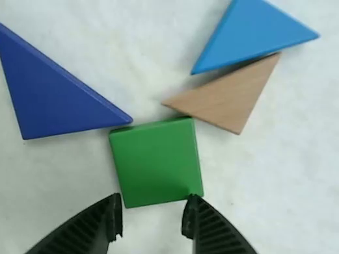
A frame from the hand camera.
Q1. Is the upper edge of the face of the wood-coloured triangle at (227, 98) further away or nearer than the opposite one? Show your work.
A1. Normal (right, down, forward): (0.01, 0.23, -0.97)
Result: nearer

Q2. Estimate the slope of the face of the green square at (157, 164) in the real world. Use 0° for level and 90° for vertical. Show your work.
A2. Normal (right, down, forward): (0.04, 0.23, -0.97)
Up: (0.02, 0.21, -0.98)
Result: 1 degree

